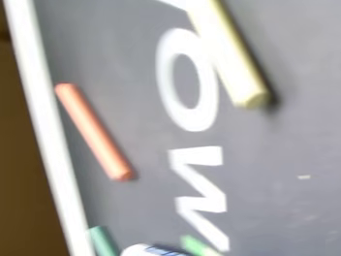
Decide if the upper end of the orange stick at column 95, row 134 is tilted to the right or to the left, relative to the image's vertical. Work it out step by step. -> Ends: upper column 61, row 83; lower column 126, row 180
Result: To the left.
